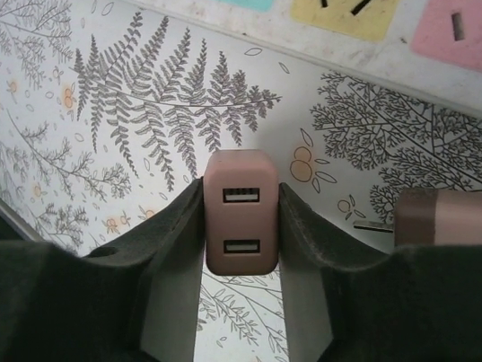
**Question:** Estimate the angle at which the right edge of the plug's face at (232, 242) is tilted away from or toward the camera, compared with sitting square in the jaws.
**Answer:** toward by 1°

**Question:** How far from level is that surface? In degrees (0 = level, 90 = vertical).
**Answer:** 31°

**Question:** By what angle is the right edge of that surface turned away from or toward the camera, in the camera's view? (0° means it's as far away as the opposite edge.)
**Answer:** toward by 4°

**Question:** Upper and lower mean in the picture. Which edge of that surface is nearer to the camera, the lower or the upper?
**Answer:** upper

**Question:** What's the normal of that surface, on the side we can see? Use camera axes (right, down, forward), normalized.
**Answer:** (-0.04, 0.25, -0.97)

